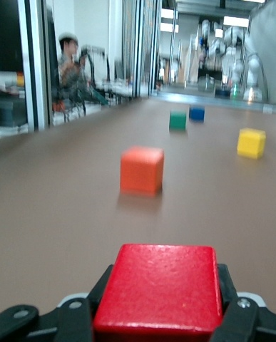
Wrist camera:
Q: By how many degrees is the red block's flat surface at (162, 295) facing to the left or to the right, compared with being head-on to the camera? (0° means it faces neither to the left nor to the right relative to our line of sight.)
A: 0°
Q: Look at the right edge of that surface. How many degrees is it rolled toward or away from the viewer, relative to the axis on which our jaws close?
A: away by 3°
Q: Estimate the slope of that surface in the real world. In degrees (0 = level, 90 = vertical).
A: 5°
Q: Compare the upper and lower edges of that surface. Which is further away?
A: upper
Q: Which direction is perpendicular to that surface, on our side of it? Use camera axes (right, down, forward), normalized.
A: (-0.03, -0.93, -0.37)
